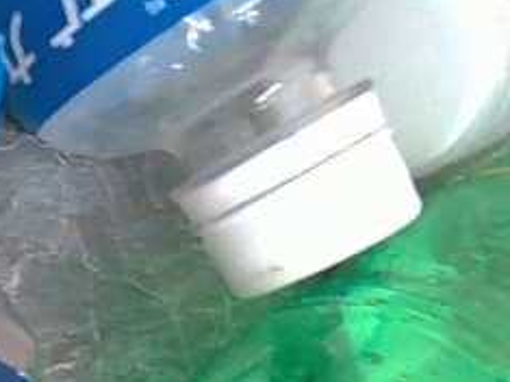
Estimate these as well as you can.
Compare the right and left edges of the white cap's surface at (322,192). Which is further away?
the right edge

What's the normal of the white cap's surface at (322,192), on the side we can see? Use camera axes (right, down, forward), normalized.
(0.44, 0.00, -0.90)

